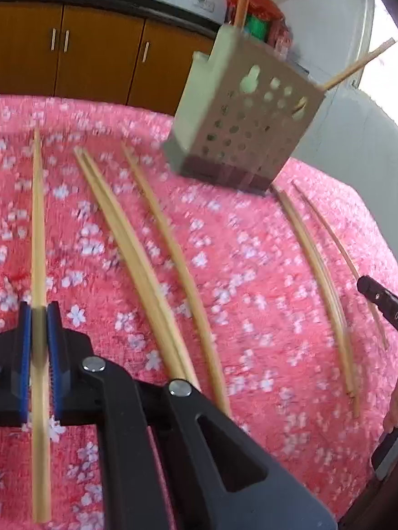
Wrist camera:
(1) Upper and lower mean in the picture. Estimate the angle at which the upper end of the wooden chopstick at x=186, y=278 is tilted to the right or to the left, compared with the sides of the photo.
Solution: 21 deg to the left
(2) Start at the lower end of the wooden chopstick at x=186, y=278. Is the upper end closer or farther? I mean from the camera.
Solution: farther
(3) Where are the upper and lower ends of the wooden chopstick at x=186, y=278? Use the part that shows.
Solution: x=122, y=145 and x=226, y=418
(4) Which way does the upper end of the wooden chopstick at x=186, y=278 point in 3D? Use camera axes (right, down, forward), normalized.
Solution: (-0.39, -0.83, 0.41)
